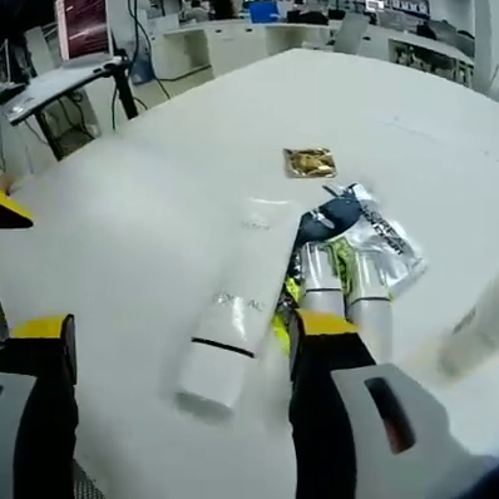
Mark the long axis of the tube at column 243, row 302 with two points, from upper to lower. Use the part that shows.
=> column 276, row 198 and column 200, row 402
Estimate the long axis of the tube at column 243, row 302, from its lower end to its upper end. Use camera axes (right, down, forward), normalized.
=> x=0.25, y=-0.70, z=0.67
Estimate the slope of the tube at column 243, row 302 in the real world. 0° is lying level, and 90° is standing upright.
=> 6°
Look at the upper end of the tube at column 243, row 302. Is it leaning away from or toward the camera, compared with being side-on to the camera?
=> away from the camera
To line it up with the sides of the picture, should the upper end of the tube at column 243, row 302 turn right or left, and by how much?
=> turn it left by 21°
